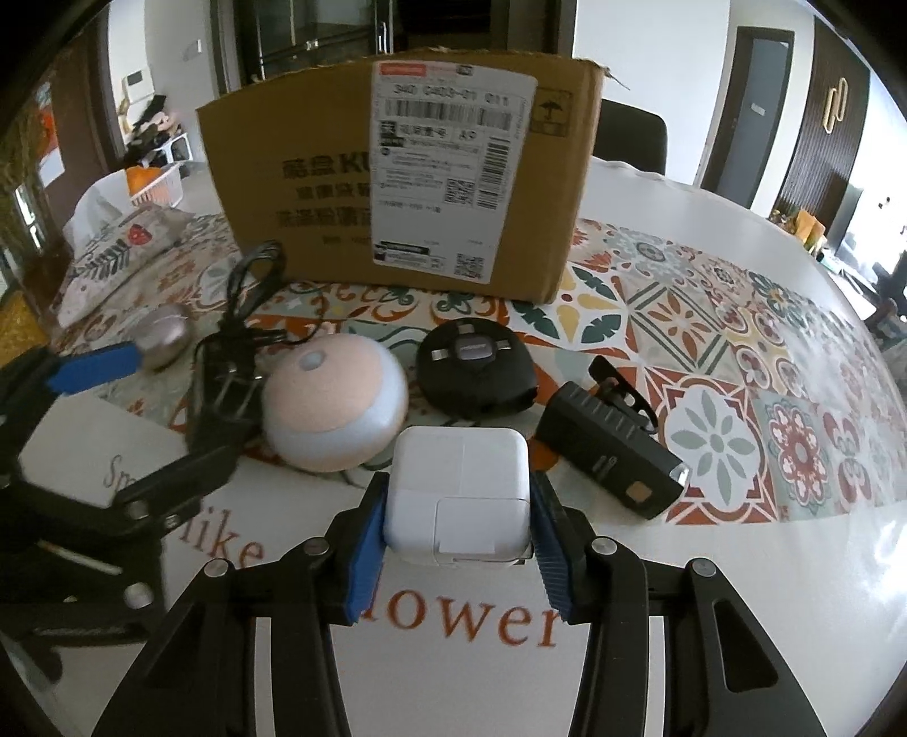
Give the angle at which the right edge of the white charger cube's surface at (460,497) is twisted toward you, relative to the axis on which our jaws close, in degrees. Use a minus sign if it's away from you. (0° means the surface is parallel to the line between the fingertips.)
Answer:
1
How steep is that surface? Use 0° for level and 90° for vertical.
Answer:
2 degrees
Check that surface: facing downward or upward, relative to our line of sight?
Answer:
Upward
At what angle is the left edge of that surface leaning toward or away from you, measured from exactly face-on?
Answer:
1 degree away from me
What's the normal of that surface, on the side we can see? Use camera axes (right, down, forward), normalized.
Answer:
x=-0.03, y=-0.63, z=-0.77
